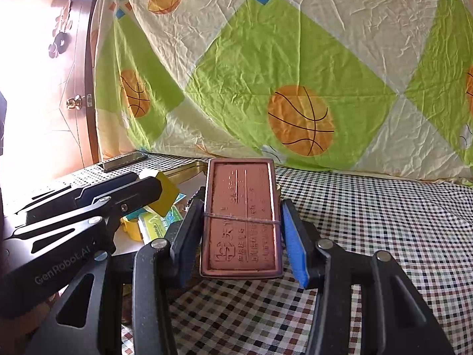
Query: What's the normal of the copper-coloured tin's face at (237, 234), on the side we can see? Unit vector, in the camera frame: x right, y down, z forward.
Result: [-0.03, -0.50, -0.87]
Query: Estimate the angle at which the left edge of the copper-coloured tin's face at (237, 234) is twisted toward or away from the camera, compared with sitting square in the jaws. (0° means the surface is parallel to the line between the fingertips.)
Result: 1° away from the camera
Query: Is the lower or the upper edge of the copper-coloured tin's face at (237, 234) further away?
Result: the upper edge
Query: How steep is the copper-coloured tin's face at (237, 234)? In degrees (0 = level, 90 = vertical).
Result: 37°
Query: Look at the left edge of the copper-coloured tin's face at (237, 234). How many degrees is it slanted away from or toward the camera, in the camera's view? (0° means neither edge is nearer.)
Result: 2° away from the camera
